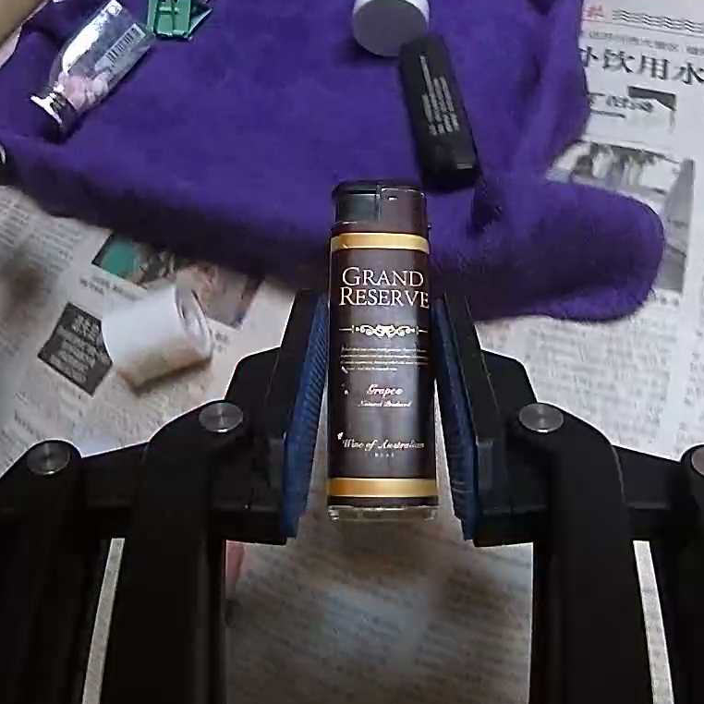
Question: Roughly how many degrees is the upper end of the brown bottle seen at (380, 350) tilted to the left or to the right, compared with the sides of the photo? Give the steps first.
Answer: Ends: upper (372, 181); lower (389, 518)
Result: 3 deg left

